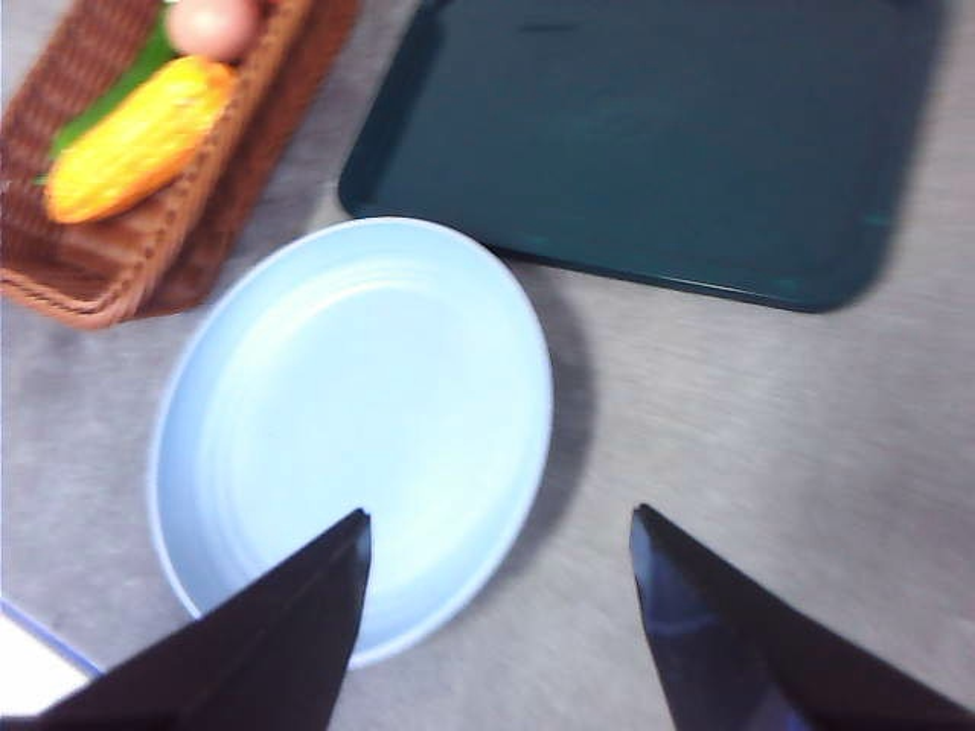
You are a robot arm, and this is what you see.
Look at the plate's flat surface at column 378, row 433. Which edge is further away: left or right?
The left edge
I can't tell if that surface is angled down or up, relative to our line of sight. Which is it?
Up
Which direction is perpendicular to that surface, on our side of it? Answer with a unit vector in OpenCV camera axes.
[-0.38, -0.35, -0.86]
